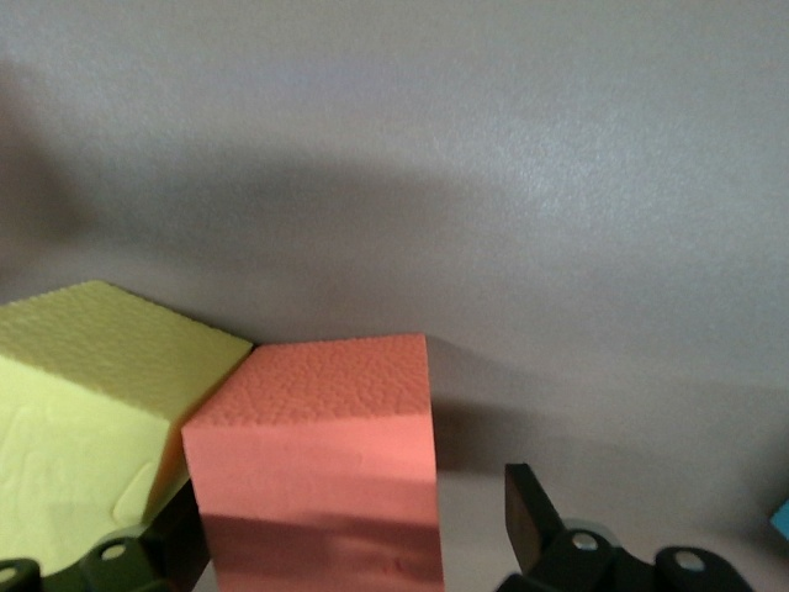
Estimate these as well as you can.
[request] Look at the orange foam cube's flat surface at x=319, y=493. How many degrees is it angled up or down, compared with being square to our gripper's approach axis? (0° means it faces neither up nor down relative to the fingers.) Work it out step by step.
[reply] Normal (right, down, forward): x=-0.06, y=0.21, z=-0.98
Fingers: x=0.00, y=-0.11, z=0.99
Result: 5° down
